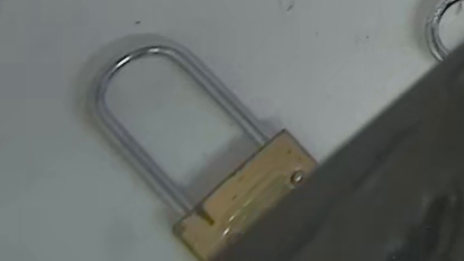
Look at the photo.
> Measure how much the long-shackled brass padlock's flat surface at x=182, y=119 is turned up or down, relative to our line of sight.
13 degrees up
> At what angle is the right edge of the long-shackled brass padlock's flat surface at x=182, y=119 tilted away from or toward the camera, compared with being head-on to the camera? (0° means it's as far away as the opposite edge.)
2 degrees toward
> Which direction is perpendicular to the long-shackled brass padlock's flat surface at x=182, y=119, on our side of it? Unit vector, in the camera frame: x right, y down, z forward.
[0.00, -0.21, -0.98]
